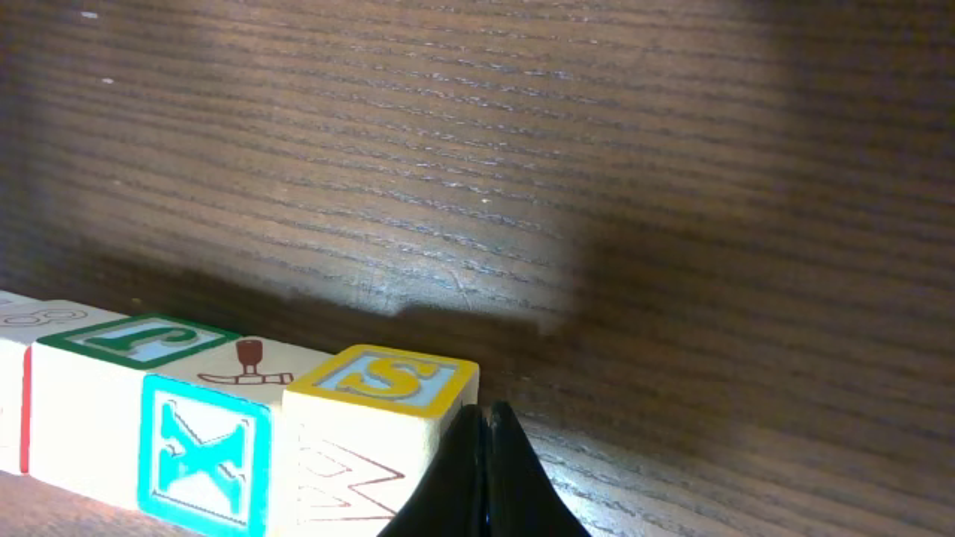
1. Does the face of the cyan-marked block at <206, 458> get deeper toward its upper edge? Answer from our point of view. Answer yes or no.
No
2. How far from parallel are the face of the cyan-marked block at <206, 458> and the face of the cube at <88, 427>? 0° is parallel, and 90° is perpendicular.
1 deg
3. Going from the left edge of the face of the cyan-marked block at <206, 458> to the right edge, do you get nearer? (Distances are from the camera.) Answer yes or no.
Yes
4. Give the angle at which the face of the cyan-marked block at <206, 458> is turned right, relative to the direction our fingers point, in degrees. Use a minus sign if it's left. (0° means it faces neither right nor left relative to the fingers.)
-15
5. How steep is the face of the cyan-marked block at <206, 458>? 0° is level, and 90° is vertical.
1 deg
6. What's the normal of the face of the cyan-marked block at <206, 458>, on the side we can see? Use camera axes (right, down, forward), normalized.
[-0.24, 0.08, -0.97]
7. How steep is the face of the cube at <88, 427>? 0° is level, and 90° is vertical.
1 deg
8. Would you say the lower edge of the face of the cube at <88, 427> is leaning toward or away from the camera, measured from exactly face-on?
Away
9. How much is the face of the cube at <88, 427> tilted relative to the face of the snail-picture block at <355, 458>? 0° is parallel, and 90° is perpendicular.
2 deg
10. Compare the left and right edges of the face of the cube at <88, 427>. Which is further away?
Left
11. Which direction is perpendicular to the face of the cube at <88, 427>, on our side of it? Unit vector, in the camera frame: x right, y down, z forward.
[-0.24, 0.07, -0.97]
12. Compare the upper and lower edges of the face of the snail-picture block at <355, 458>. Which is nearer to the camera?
Upper
